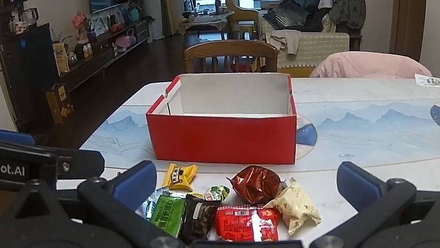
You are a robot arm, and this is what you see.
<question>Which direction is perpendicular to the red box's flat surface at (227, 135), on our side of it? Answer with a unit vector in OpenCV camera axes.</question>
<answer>(-0.17, 0.55, -0.81)</answer>
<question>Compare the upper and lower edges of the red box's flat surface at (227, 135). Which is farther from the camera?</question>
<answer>The lower edge.</answer>
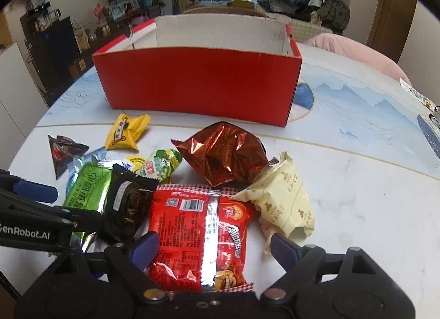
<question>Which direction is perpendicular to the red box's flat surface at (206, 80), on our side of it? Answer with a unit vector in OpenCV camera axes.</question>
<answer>(-0.21, 0.80, -0.56)</answer>
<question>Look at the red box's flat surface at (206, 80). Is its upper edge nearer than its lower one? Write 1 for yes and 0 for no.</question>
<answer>1</answer>
